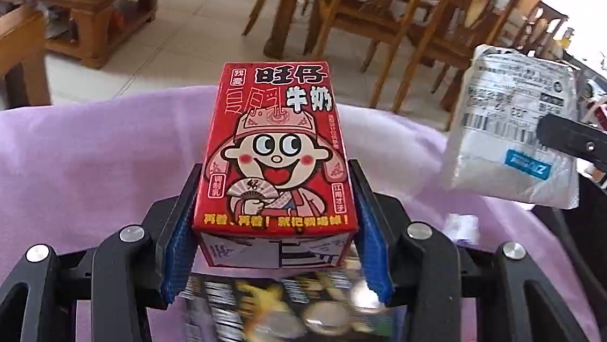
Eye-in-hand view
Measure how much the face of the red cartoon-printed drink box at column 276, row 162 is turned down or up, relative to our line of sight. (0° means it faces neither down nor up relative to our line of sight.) up by 38 degrees
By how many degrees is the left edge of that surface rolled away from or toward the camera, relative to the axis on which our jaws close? away by 1 degree
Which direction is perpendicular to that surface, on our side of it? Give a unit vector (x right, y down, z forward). (0.05, -0.59, -0.80)
